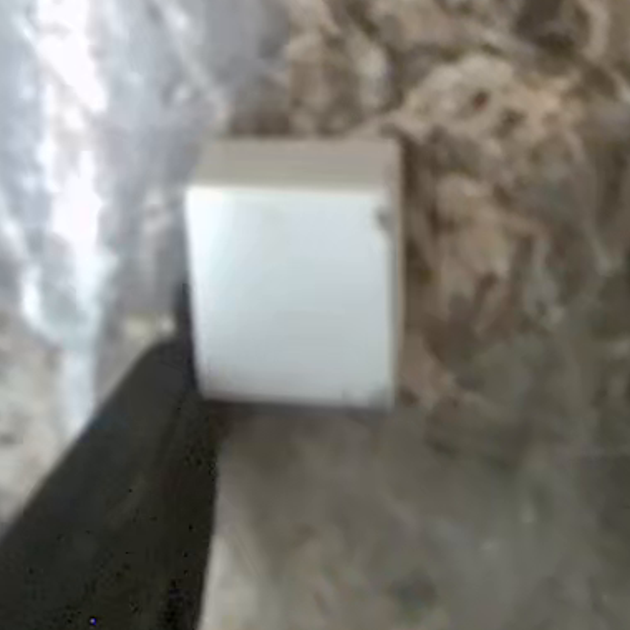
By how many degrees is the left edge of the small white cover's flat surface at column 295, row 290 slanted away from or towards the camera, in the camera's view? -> away from the camera by 8°
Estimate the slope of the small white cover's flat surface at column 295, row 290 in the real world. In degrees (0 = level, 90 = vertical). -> 3°
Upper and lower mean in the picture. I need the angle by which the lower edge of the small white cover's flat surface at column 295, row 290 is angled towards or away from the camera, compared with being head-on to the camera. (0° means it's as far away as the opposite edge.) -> away from the camera by 38°
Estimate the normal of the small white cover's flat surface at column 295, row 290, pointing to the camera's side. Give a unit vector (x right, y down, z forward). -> [-0.10, 0.63, -0.77]
